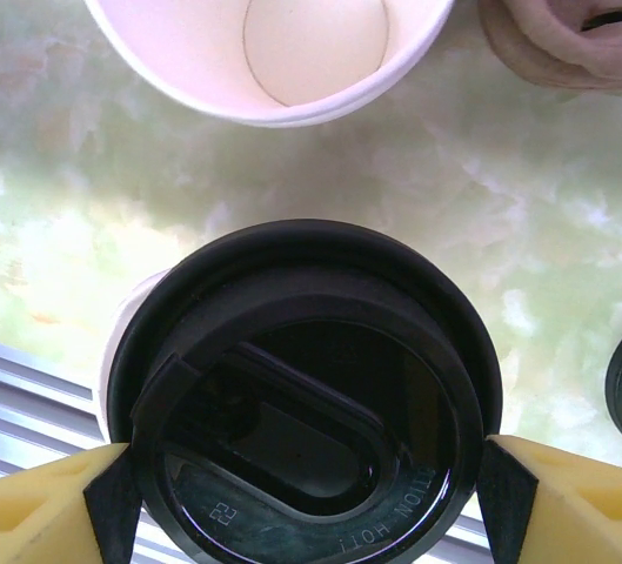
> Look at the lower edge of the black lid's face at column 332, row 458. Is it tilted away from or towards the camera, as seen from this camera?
away
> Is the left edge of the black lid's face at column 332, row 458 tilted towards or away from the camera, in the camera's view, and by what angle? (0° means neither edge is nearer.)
towards by 7°
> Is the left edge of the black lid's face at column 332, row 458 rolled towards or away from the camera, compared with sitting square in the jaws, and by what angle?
towards by 3°
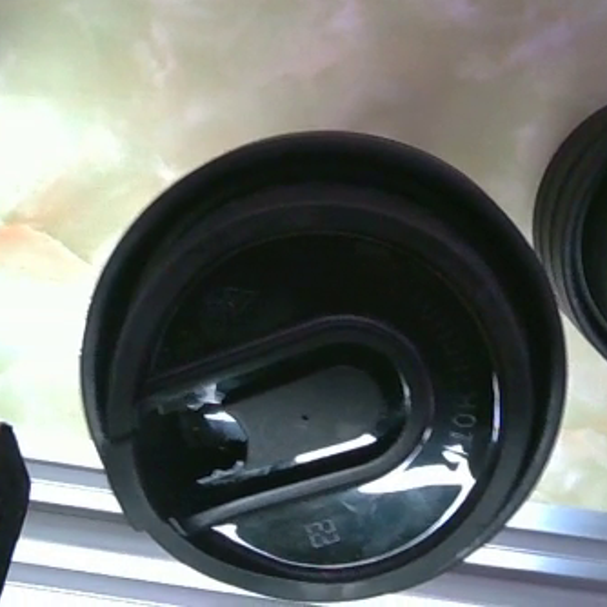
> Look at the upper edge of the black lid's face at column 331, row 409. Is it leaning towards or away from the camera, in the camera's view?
towards
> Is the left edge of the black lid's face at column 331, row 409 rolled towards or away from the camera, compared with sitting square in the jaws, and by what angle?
towards by 3°
